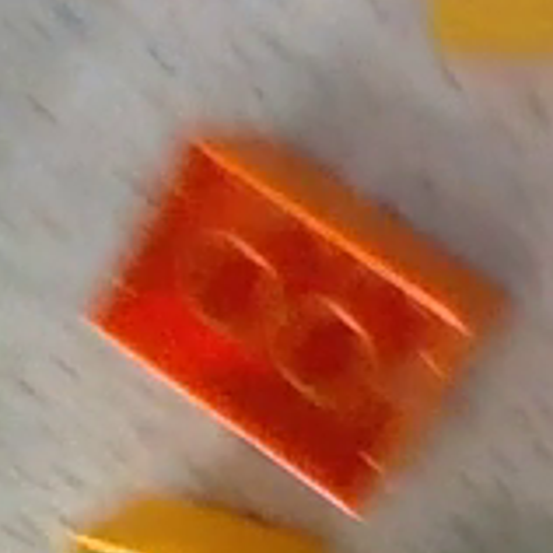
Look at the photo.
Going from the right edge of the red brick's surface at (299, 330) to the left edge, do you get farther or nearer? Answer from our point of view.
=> farther
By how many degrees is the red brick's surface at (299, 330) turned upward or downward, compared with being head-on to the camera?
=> downward by 9°
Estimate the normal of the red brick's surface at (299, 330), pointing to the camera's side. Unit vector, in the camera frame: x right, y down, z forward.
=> (-0.42, 0.11, -0.90)
